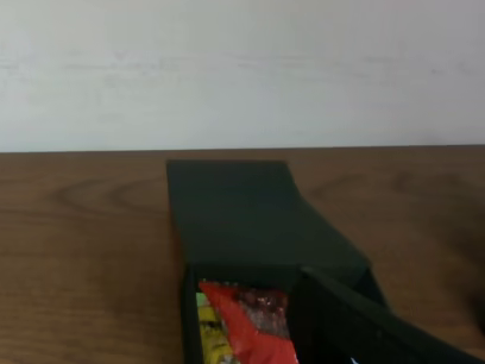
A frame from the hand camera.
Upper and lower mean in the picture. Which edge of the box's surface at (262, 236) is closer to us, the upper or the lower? Lower.
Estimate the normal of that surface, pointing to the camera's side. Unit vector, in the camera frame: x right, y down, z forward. (0.07, -0.93, -0.35)
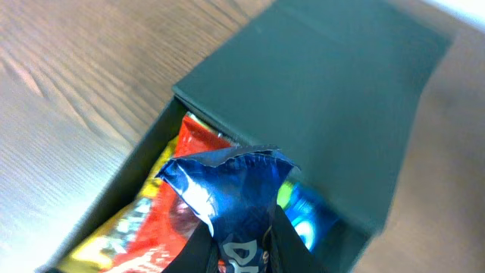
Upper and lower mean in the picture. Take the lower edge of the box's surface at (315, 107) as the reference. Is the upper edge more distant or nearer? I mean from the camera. More distant.
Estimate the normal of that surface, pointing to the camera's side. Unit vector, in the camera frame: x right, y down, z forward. (0.22, -0.48, -0.85)
